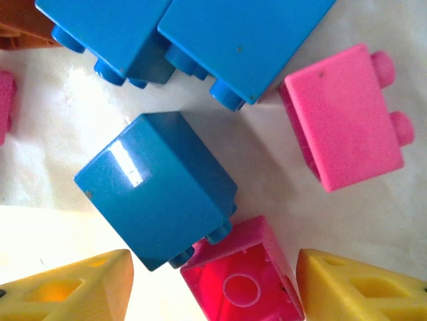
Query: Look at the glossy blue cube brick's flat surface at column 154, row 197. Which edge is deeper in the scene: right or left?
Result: left
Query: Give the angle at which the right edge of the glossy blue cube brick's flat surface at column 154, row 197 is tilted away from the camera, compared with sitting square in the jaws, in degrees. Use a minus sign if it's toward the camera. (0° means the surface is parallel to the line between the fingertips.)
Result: -10
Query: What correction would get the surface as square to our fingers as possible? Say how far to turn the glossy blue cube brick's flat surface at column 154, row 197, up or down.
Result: turn it 13° down
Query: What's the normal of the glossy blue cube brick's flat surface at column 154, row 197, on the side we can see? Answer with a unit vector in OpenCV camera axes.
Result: (-0.18, 0.21, -0.96)
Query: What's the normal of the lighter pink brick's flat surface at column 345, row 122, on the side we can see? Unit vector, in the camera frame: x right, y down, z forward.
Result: (-0.17, 0.19, -0.97)
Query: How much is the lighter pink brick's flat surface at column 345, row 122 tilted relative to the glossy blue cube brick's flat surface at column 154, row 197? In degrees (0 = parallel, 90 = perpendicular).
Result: 2°
